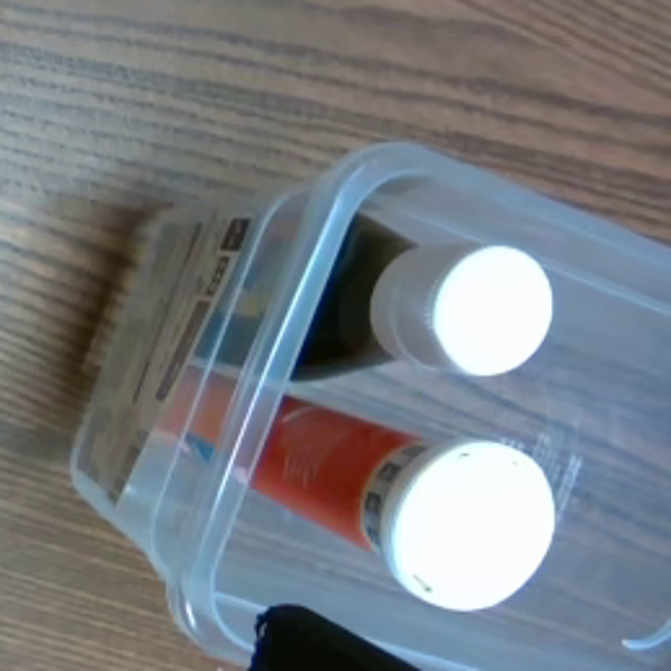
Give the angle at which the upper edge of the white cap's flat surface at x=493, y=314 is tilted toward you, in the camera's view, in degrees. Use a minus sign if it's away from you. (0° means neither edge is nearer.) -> 4
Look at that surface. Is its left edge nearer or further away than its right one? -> Nearer.
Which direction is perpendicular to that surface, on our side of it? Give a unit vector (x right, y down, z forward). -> (0.59, 0.07, -0.80)
